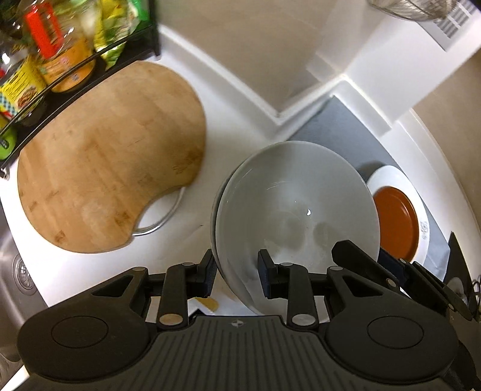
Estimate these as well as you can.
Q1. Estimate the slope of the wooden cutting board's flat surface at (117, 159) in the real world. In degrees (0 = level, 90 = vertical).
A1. 0°

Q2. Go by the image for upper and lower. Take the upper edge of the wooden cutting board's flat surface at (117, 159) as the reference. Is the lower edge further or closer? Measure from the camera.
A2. closer

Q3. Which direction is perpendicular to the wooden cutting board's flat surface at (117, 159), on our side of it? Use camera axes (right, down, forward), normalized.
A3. x=0.18, y=-0.30, z=-0.94

